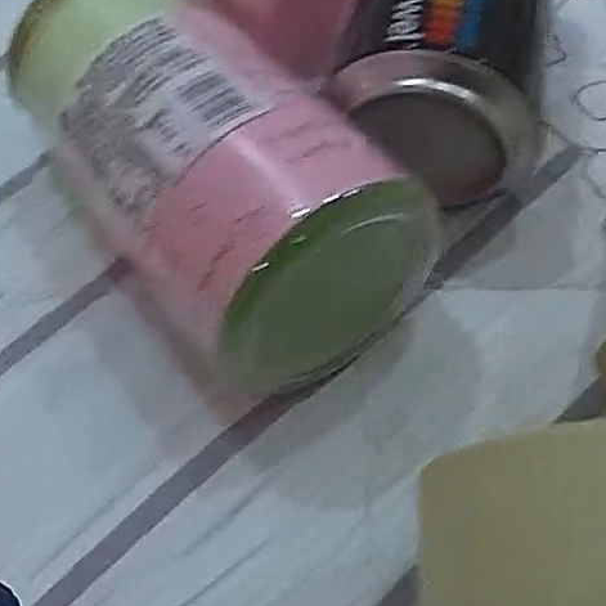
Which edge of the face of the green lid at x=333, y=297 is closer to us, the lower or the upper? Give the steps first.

Normal (right, down, forward): x=0.58, y=0.64, z=-0.50
Result: Upper.

